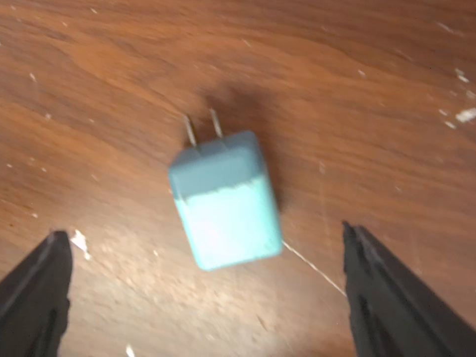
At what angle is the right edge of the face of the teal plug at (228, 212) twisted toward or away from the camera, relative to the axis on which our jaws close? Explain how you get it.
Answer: Normal (right, down, forward): x=-0.05, y=0.33, z=-0.94
Line between the fingertips: x=0.99, y=-0.01, z=0.14
Result: 11 degrees toward
